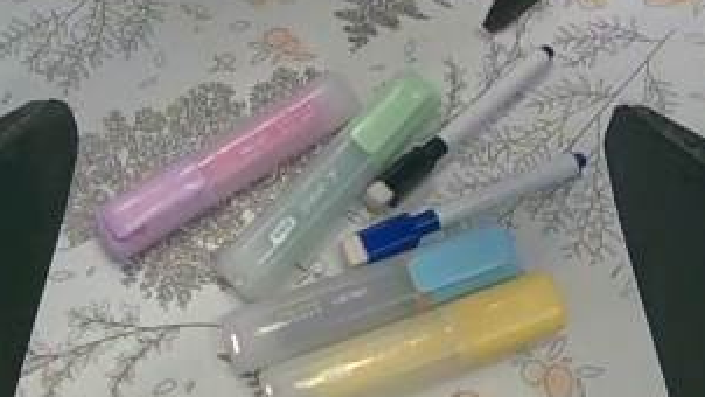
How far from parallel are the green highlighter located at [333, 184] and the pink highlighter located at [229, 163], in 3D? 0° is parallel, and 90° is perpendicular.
14°

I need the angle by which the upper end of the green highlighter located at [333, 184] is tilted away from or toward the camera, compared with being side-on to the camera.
13° away

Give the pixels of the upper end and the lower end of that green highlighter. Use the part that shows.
[429, 81] and [234, 290]

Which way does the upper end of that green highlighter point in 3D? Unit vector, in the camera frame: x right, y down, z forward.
[0.66, -0.71, 0.23]

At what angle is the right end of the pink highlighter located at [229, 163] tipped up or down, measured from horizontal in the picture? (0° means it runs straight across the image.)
31° up

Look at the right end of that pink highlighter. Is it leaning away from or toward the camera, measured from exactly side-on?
Away

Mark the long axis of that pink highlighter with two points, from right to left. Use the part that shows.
[352, 89] and [100, 240]

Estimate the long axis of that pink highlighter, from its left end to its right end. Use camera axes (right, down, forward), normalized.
[0.80, -0.52, 0.29]

